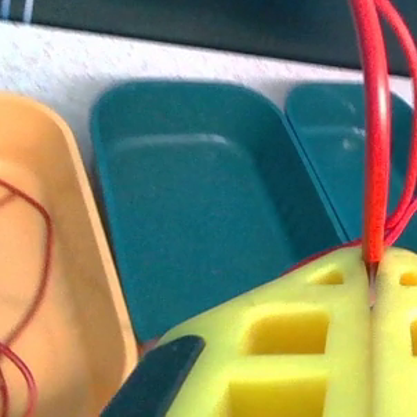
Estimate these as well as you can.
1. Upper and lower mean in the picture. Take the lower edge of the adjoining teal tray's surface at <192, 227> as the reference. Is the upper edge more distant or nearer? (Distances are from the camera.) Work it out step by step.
Normal (right, down, forward): [0.26, -0.56, -0.78]
Result: More distant.
